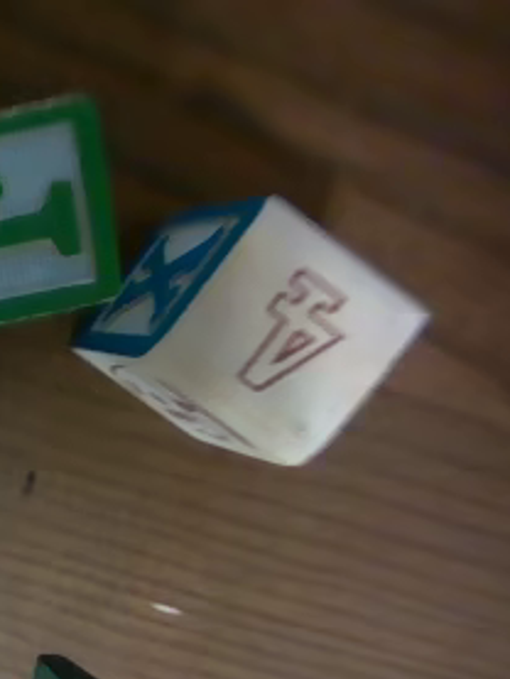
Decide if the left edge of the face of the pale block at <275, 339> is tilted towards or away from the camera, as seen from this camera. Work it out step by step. Normal (right, down, forward): x=0.51, y=0.03, z=-0.86
Result: towards
